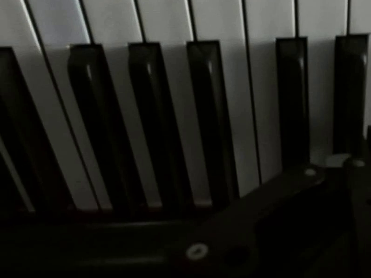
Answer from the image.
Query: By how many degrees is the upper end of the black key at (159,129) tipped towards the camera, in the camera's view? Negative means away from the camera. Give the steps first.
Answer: Ends: upper (140,43); lower (178,213)
Axis, lower to upper (right, down, forward): (-0.16, -0.85, -0.50)
Result: 29
